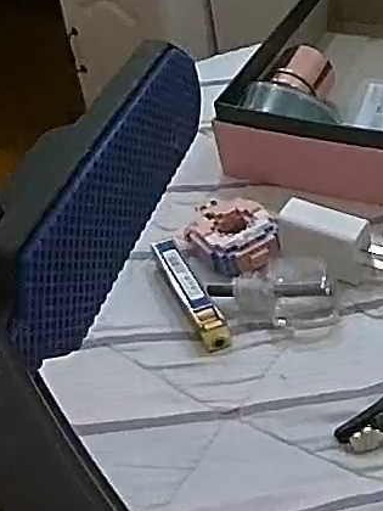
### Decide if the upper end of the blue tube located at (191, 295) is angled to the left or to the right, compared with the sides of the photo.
Left.

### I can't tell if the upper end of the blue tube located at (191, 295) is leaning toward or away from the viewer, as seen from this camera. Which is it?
Away.

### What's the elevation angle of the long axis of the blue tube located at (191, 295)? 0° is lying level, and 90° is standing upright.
2°.

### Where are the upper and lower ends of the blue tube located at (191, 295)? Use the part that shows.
(157, 241) and (226, 348)

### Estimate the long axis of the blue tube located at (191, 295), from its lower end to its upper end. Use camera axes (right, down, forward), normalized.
x=-0.37, y=-0.62, z=0.69

